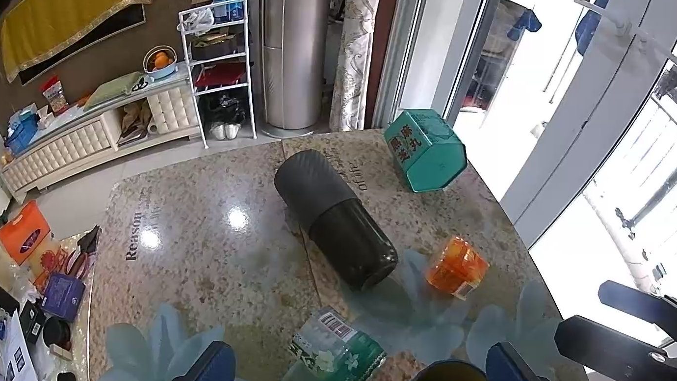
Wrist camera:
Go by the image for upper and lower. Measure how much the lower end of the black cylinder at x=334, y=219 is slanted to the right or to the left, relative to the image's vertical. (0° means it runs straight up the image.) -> Right by 38 degrees
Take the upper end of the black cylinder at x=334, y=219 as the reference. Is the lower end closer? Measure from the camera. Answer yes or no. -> Yes
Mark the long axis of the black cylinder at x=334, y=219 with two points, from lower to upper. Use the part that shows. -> x=382, y=281 and x=287, y=158
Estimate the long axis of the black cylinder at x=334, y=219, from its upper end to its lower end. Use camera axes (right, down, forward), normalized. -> [0.56, 0.70, -0.44]
